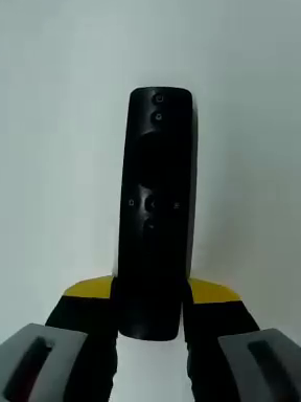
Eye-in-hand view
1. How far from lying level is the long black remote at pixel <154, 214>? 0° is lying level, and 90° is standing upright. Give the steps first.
Ends: upper <161, 87>; lower <147, 339>
Axis, lower to upper (right, down, forward): (0.06, -1.00, 0.03)
Up: (-0.06, 0.02, -1.00)
Result: 3°
